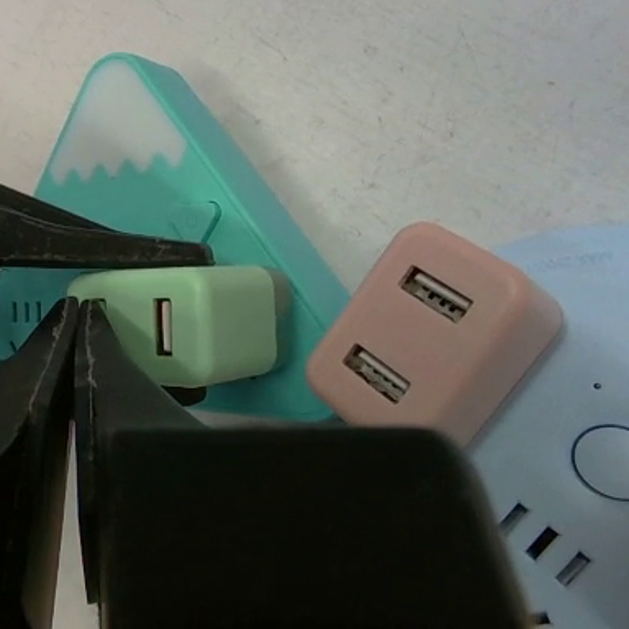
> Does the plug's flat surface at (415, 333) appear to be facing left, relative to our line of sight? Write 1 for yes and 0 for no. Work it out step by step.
Normal (right, down, forward): (-0.39, -0.14, -0.91)
Result: 1
